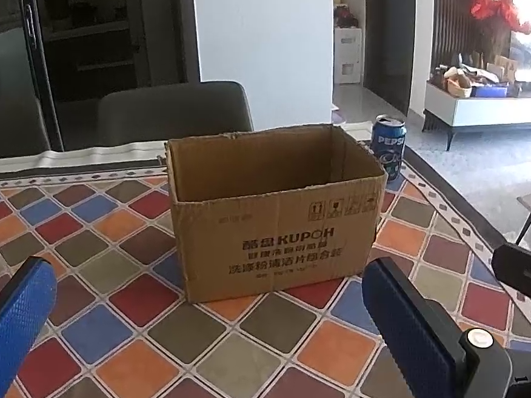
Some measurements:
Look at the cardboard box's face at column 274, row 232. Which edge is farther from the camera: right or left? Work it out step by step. Normal (right, down, forward): [0.24, 0.56, -0.79]
Result: right
